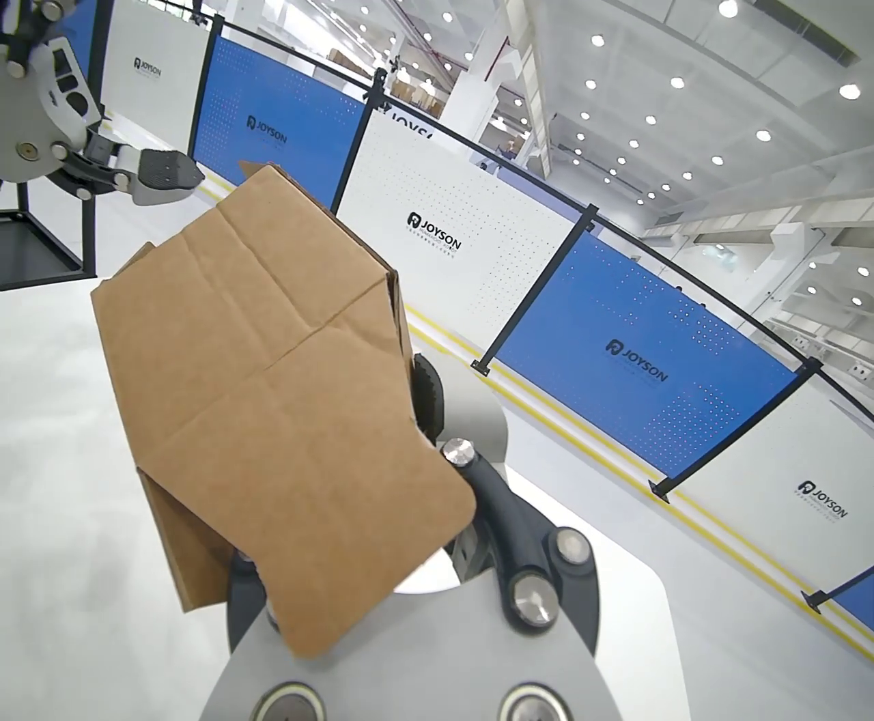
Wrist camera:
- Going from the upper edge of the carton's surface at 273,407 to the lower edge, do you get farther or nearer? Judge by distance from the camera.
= Nearer
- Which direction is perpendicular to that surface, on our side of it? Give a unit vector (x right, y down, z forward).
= (-0.06, -0.43, -0.90)
